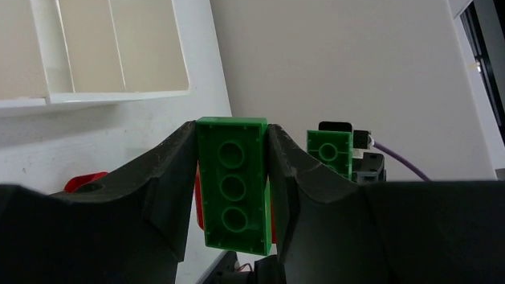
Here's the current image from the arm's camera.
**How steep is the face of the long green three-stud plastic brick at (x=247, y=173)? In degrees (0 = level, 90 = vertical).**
88°

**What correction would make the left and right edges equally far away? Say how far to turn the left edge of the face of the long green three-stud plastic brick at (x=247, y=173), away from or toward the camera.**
Turn it toward the camera by 13°

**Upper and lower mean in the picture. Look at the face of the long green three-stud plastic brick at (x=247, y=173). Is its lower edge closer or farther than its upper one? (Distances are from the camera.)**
Farther

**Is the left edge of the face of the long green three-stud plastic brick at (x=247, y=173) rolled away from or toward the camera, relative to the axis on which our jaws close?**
Away from the camera

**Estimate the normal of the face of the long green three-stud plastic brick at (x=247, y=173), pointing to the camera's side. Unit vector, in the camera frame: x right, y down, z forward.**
[-0.19, 0.27, -0.94]

